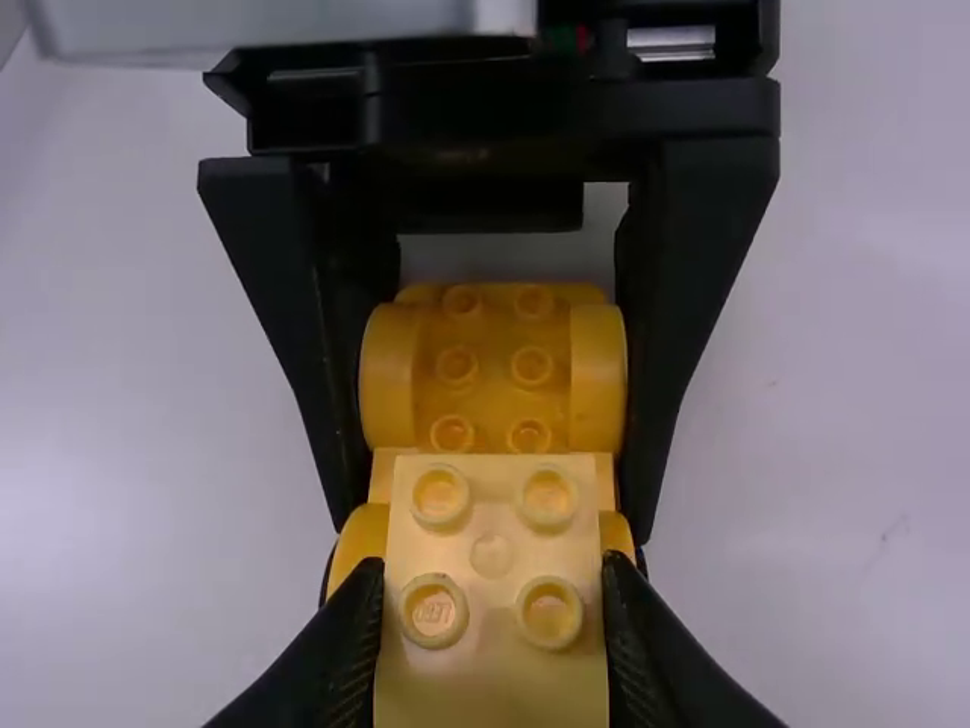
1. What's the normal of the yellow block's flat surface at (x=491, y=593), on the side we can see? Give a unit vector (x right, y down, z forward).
x=-0.06, y=-0.39, z=-0.92
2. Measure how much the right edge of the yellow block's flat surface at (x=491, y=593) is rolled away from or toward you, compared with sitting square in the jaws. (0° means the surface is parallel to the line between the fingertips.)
Toward me by 3°.
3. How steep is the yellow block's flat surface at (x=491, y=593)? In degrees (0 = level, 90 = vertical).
3°.
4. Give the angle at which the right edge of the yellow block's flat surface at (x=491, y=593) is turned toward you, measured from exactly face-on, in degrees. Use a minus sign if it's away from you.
3
